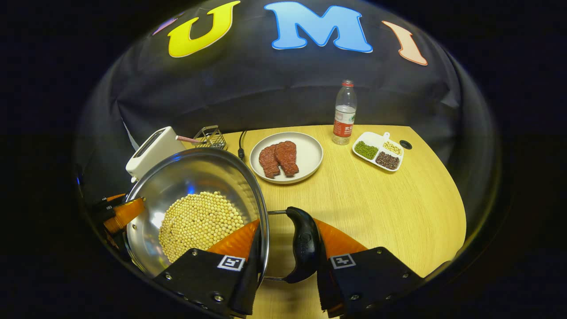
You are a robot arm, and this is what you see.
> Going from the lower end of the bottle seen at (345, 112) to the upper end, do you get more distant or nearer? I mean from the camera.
Nearer.
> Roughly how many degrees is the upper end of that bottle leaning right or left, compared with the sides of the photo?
Right by 8°.
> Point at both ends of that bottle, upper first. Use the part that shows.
(348, 79) and (339, 144)
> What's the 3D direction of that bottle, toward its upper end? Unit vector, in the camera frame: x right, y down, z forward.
x=-0.03, y=-0.80, z=-0.60
